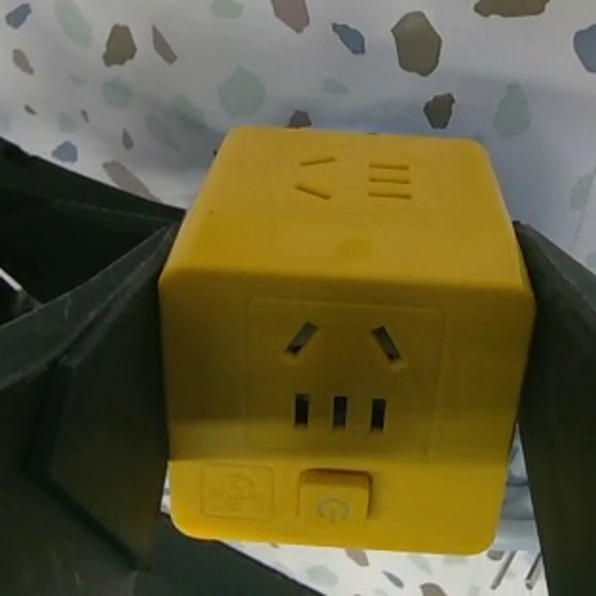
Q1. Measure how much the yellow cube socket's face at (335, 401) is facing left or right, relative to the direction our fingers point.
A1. 0°

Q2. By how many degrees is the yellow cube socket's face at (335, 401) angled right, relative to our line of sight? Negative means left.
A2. -2

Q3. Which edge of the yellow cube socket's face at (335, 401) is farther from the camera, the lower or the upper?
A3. Lower

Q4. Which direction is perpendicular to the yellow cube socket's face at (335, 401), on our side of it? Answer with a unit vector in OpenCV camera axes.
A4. x=-0.07, y=0.52, z=-0.85

